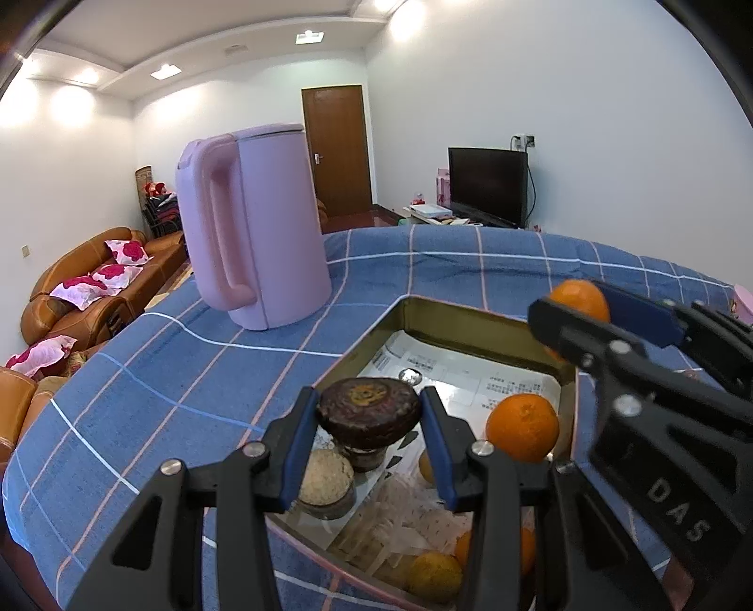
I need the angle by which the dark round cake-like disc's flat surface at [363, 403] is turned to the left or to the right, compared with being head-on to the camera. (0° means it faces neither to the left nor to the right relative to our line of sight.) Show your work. Normal (right, down, forward): x=-0.06, y=-0.89, z=-0.45
Result: left by 7 degrees
